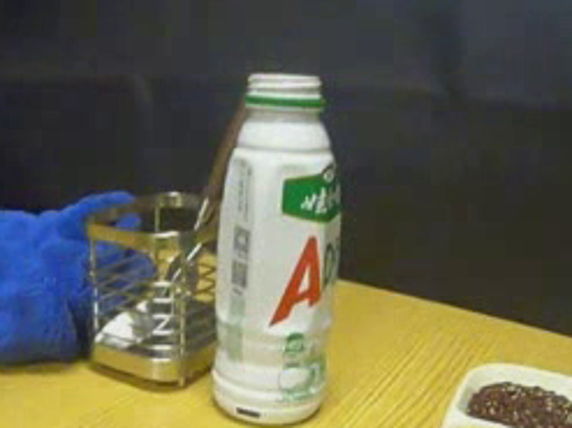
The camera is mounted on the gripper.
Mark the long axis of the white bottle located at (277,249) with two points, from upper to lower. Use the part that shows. (279,73) and (268,424)
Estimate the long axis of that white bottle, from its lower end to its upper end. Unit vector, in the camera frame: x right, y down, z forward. (0.04, -0.99, -0.11)
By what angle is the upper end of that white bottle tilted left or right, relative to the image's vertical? 2° right.
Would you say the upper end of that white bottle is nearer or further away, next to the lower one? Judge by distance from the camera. Nearer.
